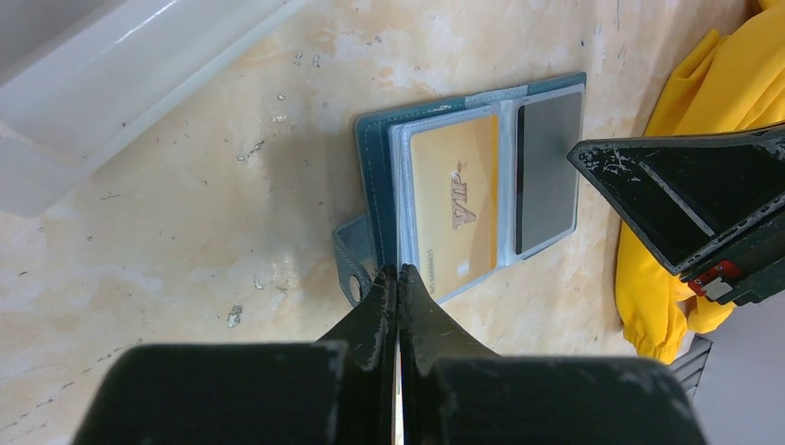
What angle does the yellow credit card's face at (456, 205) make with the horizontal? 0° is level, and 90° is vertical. 2 deg.
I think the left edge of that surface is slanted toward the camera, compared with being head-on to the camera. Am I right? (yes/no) Yes.
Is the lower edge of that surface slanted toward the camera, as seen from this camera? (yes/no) No.
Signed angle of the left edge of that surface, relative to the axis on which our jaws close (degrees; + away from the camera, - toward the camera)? -37
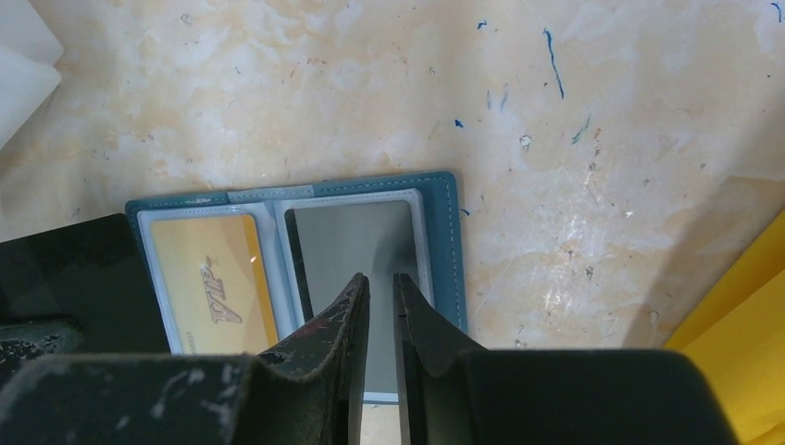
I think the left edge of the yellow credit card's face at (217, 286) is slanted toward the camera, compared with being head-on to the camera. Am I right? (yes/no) No.
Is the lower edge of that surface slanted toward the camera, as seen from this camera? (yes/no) No.
